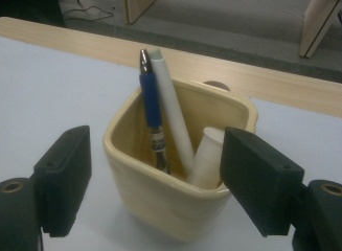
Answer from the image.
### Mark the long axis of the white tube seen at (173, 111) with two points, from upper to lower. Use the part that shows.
(154, 49) and (192, 172)

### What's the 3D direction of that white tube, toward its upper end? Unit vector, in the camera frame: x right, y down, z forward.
(-0.28, -0.87, -0.41)

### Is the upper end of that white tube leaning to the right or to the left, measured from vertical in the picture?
Left.

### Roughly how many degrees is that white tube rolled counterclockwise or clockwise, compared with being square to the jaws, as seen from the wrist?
20 deg CCW.

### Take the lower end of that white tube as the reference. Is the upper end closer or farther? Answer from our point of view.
Closer.

